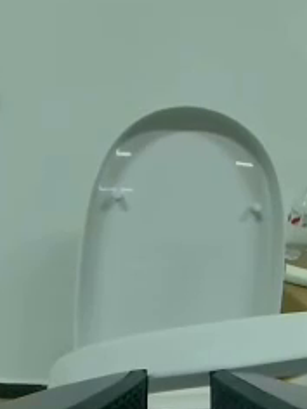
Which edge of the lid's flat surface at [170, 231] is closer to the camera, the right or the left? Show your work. Normal (right, down, forward): [0.08, 0.00, -1.00]
Result: left
